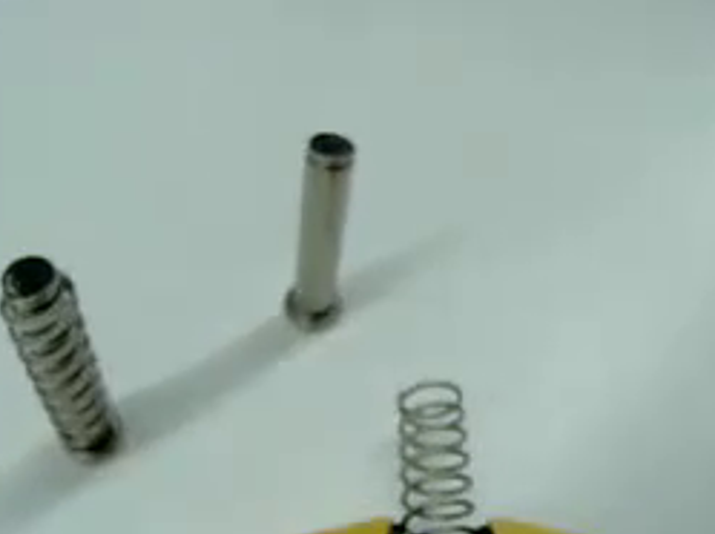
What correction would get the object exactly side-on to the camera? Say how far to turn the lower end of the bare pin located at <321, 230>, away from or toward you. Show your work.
Ends: lower <312, 326>; upper <333, 133>
Axis, upper to lower (right, down, forward): (-0.12, 0.69, 0.71)
Result: turn it toward me by 44 degrees
